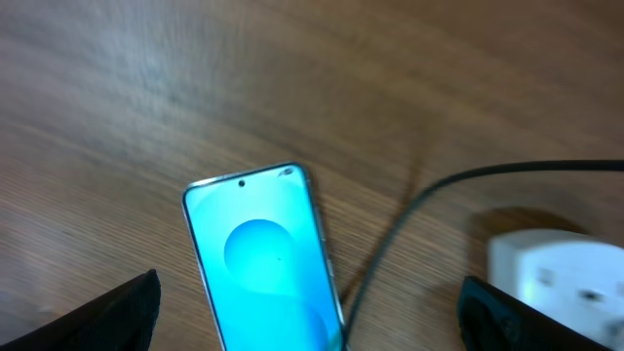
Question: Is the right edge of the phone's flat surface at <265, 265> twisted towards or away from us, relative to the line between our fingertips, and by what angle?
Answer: 0 deg.

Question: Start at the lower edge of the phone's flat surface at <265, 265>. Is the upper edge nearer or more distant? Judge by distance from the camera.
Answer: Nearer.

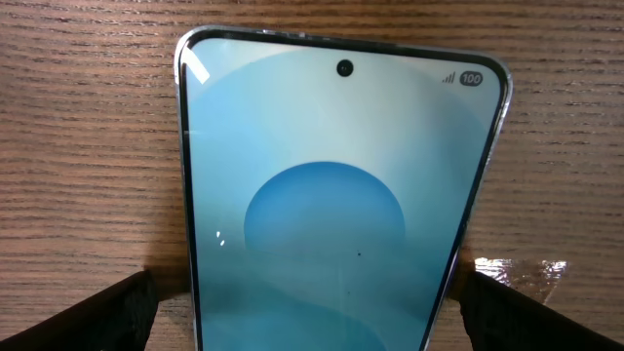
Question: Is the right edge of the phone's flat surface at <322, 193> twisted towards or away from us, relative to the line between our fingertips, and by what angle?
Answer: 0 deg.

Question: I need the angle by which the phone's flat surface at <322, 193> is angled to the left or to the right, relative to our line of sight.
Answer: To the right by 2 deg.

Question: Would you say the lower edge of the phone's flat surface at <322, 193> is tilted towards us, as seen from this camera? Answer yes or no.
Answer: No.

